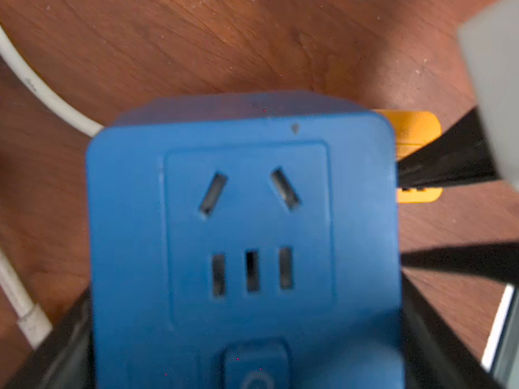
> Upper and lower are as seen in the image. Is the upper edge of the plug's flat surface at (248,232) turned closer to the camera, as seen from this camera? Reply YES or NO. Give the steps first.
Normal (right, down, forward): x=0.13, y=0.26, z=-0.96
Result: YES
